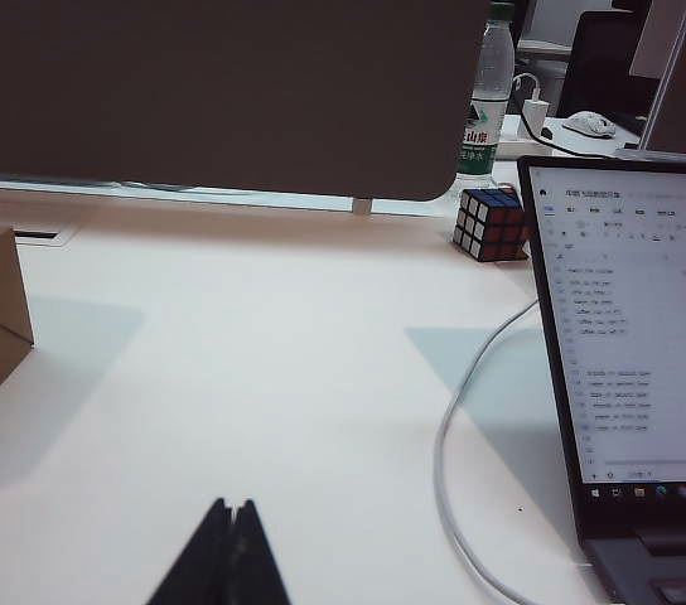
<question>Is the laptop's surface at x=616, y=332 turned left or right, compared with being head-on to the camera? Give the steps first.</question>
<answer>Normal (right, down, forward): [0.17, -0.30, -0.94]
Result: Right.</answer>
